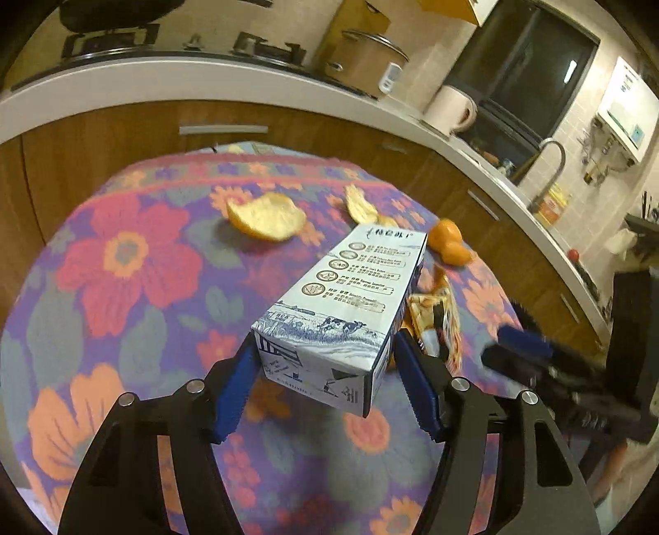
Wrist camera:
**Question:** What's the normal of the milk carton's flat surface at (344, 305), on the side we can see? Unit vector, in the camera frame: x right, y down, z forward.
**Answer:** [-0.02, -0.86, -0.52]

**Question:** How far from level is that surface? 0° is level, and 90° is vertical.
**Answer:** 28°.

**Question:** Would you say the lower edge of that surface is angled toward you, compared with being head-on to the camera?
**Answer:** Yes.

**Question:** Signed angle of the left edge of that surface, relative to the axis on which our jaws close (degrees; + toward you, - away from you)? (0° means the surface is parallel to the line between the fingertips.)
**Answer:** -2

